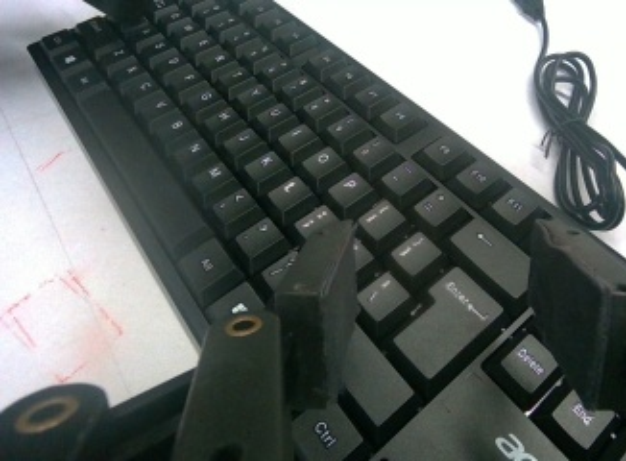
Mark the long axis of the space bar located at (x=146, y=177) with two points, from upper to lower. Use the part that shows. (x=92, y=94) and (x=193, y=249)
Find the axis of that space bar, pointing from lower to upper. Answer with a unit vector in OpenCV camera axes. x=-0.54, y=-0.62, z=0.57
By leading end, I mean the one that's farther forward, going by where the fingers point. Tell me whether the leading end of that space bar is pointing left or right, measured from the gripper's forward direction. Left
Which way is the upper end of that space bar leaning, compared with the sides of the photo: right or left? Left
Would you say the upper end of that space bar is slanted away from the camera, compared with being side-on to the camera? Yes
